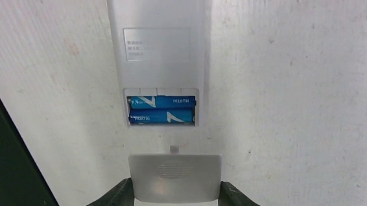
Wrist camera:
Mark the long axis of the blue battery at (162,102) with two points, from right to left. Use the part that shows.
(195,102) and (128,102)

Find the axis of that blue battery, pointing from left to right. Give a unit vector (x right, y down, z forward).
(1.00, 0.00, -0.06)

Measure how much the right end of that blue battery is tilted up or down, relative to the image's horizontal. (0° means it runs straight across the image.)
0 degrees

